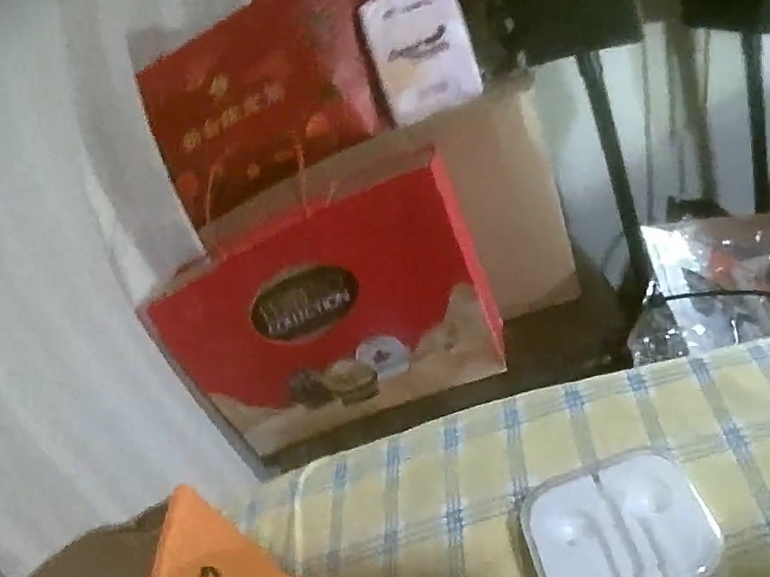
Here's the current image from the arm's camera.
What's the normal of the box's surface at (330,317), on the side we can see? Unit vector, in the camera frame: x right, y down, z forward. (-0.11, 0.46, -0.88)
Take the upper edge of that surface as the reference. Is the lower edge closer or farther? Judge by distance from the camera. farther
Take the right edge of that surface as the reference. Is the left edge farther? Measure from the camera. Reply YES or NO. YES
